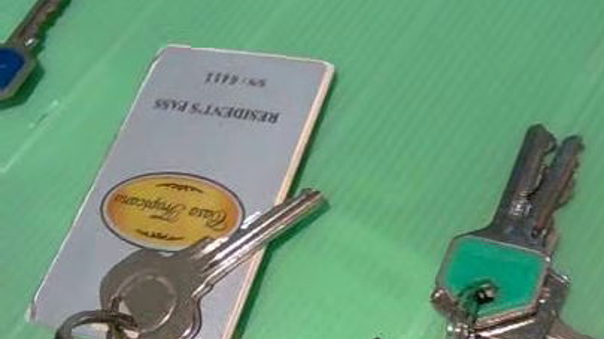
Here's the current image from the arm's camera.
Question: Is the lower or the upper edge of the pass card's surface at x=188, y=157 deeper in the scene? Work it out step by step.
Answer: Normal (right, down, forward): x=-0.36, y=-0.54, z=-0.76
Result: Upper.

